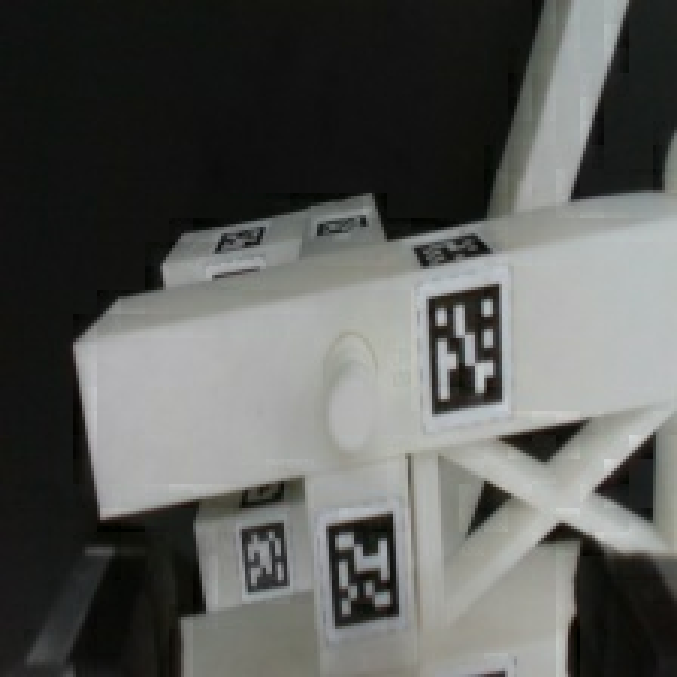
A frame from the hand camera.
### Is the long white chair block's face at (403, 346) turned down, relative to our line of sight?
yes

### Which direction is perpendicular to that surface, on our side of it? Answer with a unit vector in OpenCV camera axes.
[0.02, 0.25, -0.97]

